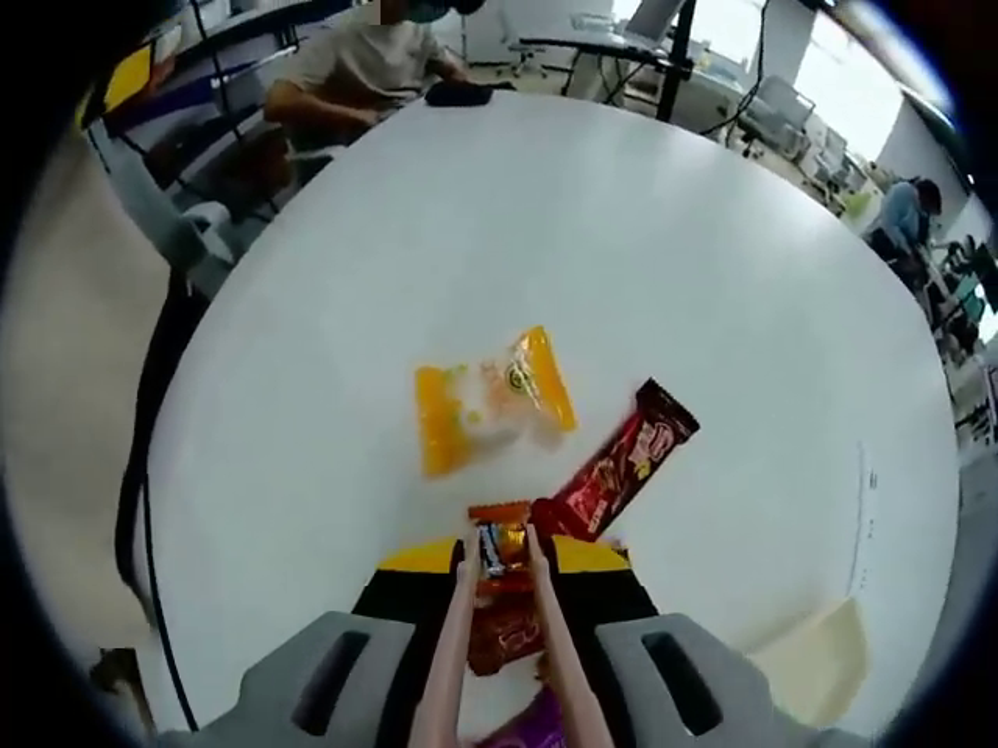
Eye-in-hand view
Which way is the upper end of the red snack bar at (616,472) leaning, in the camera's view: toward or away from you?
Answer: Away.
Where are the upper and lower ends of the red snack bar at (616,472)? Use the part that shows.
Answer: (677,401) and (551,539)
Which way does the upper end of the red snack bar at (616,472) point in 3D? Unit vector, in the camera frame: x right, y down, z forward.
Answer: (0.74, -0.63, 0.24)
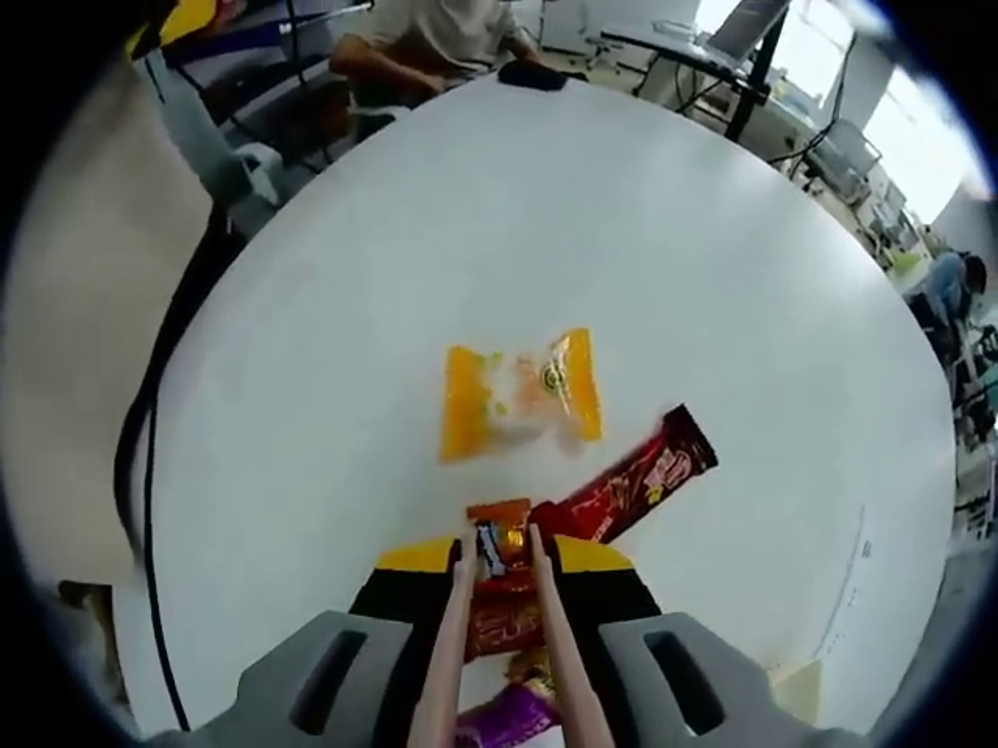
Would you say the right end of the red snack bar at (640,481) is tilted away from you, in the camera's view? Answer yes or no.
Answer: Yes.
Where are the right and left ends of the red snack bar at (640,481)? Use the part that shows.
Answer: (702,429) and (574,528)
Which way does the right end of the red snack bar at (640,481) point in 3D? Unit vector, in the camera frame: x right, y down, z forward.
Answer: (0.86, -0.48, 0.17)
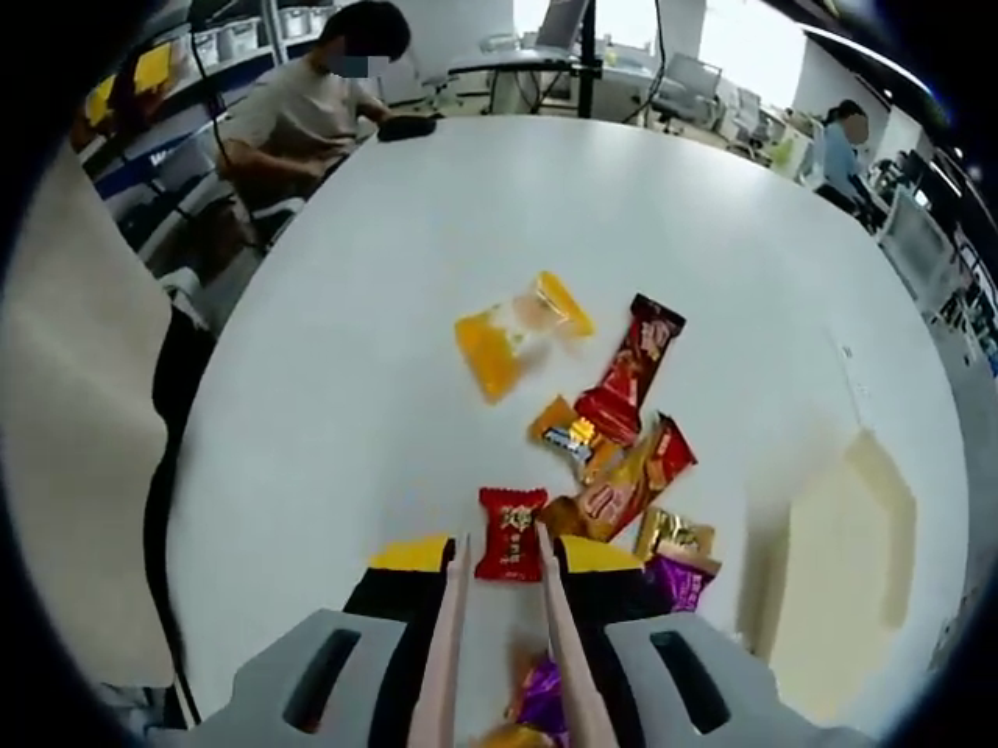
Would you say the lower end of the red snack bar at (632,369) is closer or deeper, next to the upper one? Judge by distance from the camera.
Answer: Closer.
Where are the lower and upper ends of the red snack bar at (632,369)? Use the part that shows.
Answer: (598,433) and (663,304)
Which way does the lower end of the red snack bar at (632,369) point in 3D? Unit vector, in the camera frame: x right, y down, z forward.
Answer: (-0.56, 0.75, -0.34)
